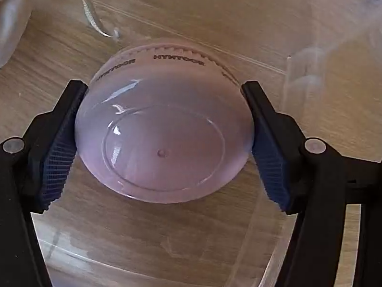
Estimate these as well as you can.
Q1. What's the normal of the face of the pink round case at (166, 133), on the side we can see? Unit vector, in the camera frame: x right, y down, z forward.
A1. [0.09, 0.60, -0.80]

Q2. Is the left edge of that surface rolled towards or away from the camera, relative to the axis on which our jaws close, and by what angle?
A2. 0 deg.

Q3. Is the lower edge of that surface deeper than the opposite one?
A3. Yes.

